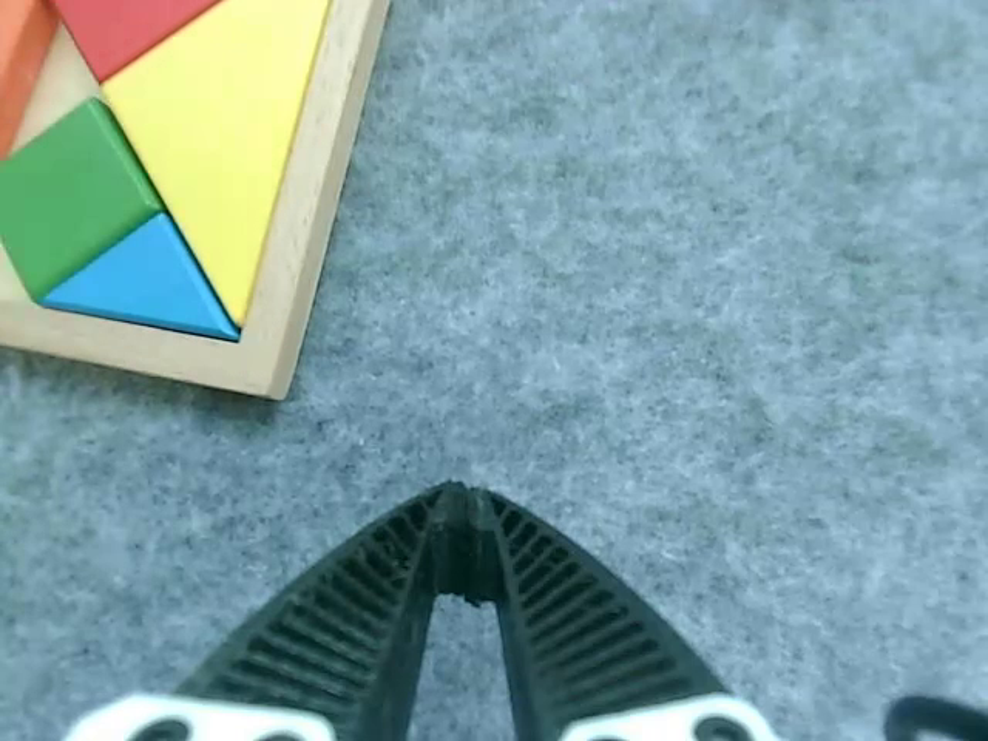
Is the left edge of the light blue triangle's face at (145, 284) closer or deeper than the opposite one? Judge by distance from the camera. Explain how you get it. Normal (right, down, forward): (-0.17, -0.16, -0.97)
Result: deeper
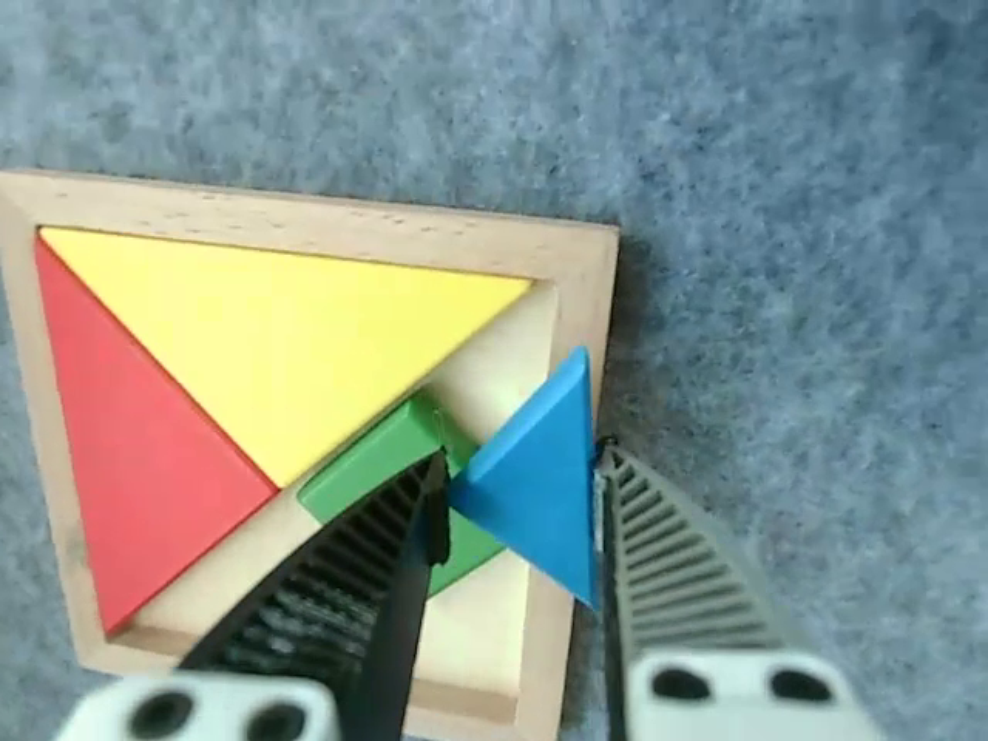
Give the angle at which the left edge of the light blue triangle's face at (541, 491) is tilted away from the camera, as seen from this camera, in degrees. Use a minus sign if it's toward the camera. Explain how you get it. Normal (right, down, forward): (-0.11, 0.36, -0.93)
Result: 4
